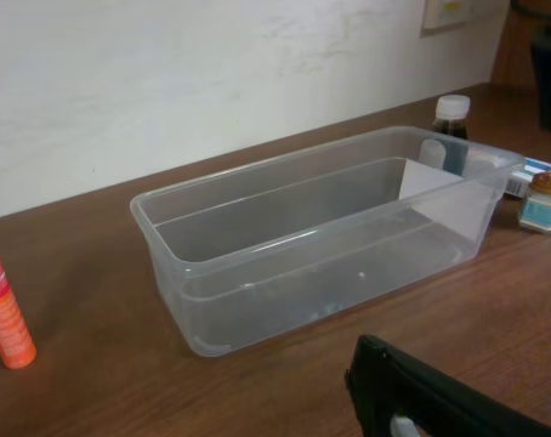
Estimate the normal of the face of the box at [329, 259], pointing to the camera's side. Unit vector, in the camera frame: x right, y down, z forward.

x=0.54, y=0.46, z=-0.70

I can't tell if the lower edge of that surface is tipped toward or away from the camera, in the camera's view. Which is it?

Away.

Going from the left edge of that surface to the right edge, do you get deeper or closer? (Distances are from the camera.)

Deeper.

